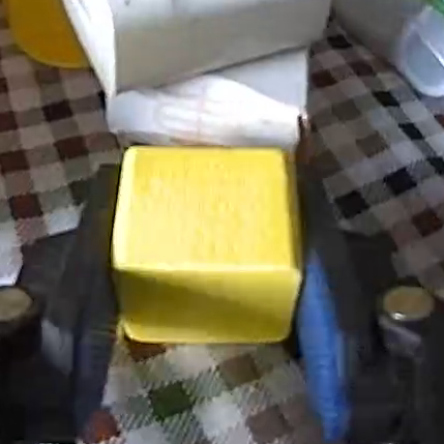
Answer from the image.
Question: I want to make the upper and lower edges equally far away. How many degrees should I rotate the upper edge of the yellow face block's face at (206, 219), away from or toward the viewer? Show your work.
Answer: Normal (right, down, forward): x=0.03, y=-0.51, z=-0.86
Result: turn it toward the viewer by 31 deg

